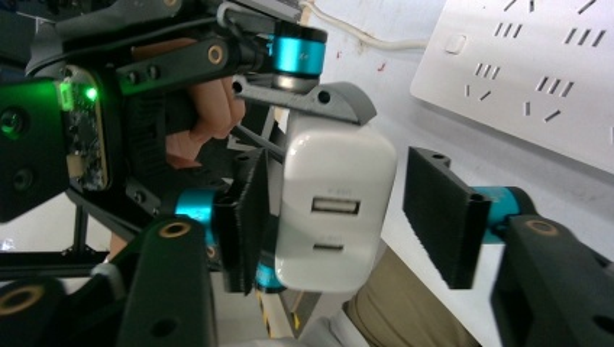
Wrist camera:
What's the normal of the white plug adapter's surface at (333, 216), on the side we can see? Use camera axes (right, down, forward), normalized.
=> (-0.04, 0.32, -0.95)
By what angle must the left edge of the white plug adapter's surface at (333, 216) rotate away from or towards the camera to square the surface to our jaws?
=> turn it towards the camera by 3 deg
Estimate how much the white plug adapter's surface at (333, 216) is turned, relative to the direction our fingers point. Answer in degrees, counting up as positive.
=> -1
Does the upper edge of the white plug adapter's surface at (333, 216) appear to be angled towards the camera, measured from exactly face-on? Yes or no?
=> yes
